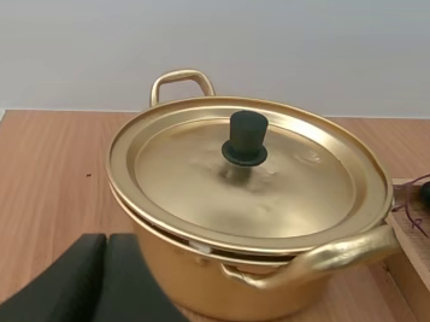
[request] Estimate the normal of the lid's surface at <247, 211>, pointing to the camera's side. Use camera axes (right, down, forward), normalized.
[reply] (0.09, -0.84, -0.53)
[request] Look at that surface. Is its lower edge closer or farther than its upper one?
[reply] Closer.
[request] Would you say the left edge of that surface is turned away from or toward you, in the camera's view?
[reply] Toward.
